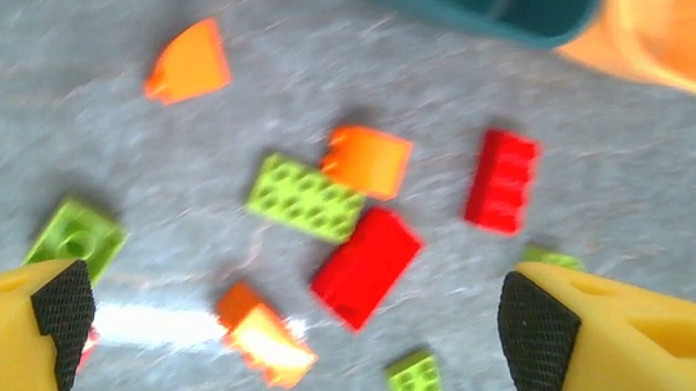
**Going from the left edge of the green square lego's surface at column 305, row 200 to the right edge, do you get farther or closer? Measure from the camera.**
farther

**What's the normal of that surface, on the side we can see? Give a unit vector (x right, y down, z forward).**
x=0.47, y=0.20, z=-0.86

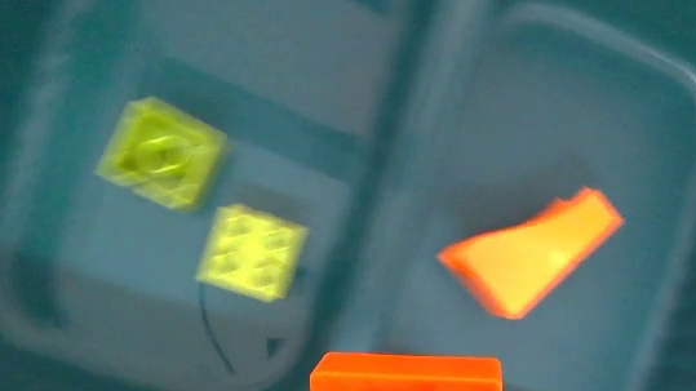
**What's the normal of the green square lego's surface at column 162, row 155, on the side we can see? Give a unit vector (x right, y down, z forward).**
x=0.10, y=-0.08, z=-0.99

